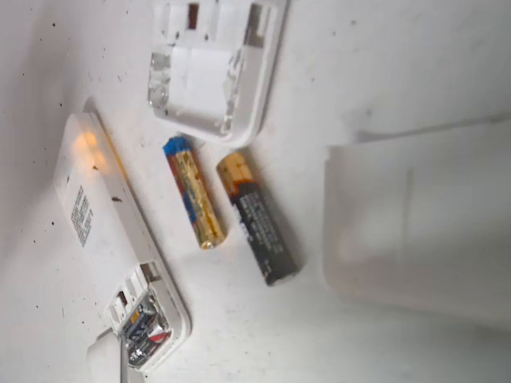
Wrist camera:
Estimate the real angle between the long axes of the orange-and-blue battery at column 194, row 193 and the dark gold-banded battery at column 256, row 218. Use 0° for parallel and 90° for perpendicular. 3 degrees
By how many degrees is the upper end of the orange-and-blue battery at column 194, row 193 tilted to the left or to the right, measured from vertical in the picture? 21 degrees to the left
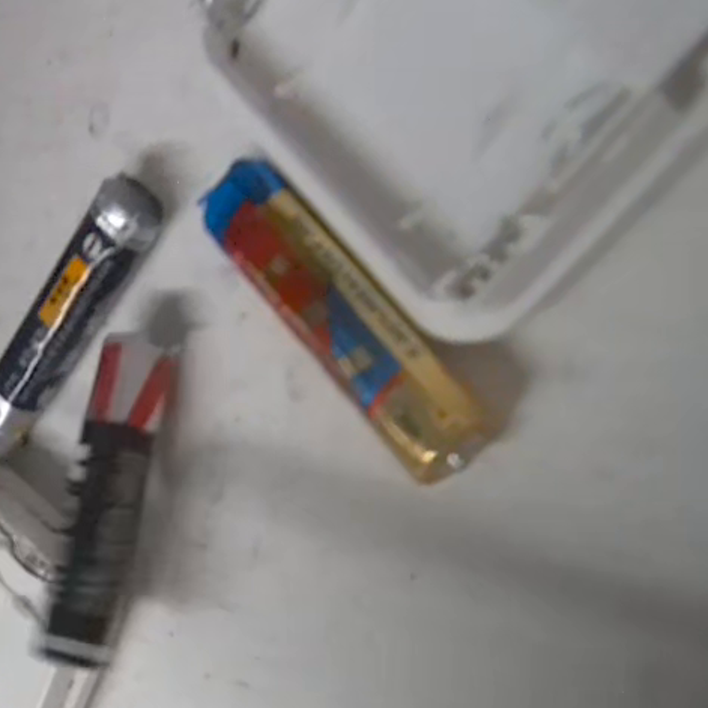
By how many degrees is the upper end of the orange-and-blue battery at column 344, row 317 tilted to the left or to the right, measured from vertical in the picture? 40 degrees to the left
